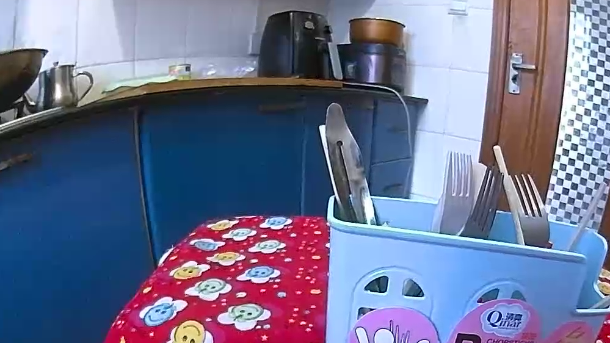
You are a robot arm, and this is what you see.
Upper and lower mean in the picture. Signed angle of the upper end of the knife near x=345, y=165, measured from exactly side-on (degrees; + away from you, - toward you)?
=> 12
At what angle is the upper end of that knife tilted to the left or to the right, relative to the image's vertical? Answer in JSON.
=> {"direction": "left", "degrees": 14}
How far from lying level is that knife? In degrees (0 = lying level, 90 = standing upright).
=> 63°
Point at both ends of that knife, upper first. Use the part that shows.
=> x=330, y=104 and x=360, y=227
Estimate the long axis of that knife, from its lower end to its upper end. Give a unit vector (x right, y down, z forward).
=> [-0.23, -0.95, 0.20]
